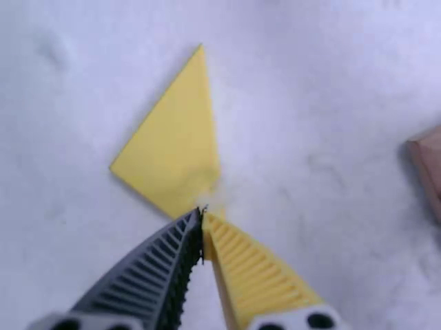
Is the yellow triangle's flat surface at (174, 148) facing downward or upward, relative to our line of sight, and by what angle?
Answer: 3° down
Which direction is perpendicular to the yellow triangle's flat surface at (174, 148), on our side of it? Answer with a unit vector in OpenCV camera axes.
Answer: (0.02, 0.10, -0.99)
